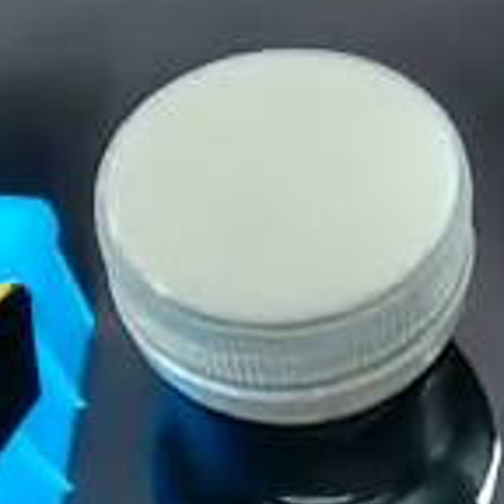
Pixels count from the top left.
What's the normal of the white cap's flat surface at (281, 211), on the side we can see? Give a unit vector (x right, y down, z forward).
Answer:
x=-0.15, y=-0.50, z=-0.85
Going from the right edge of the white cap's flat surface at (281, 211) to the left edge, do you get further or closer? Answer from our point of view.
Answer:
Further
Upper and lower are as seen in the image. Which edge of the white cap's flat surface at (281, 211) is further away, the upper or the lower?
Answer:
The upper edge
